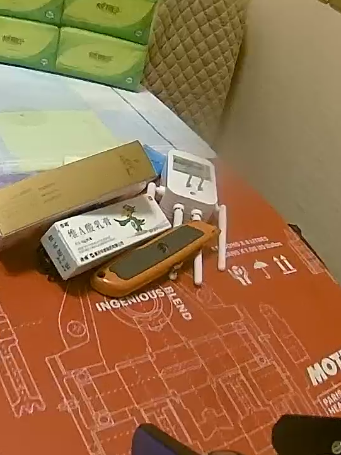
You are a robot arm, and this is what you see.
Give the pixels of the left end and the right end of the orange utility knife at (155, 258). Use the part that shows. (95, 292) and (215, 223)
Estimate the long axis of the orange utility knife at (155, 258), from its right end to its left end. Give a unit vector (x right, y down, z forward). [-0.67, 0.36, -0.65]
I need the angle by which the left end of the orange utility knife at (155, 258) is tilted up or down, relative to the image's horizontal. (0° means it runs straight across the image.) 30 degrees down
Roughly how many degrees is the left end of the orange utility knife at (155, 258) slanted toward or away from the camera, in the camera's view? 38 degrees toward the camera
